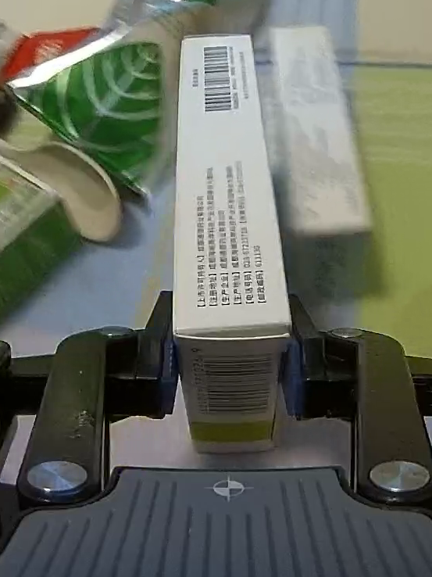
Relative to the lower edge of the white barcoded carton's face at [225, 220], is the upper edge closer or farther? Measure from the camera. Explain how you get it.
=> Normal (right, down, forward): [-0.07, -0.63, -0.78]
Result: Farther
